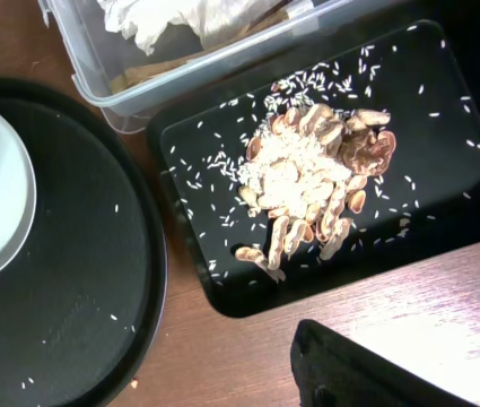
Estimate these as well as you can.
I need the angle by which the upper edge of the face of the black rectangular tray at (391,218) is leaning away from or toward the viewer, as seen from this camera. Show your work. Normal (right, down, forward): [0.15, 0.02, -0.99]
Result: toward the viewer by 3°
